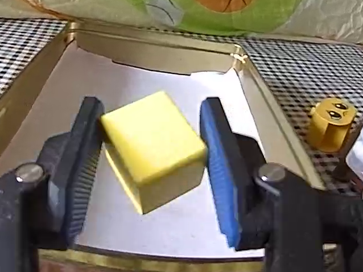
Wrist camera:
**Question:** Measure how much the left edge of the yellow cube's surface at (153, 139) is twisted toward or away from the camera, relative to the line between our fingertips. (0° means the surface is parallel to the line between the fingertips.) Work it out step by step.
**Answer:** Normal (right, down, forward): x=-0.01, y=-0.50, z=-0.86
Line between the fingertips: x=0.99, y=-0.01, z=0.10
Result: Away by 5°

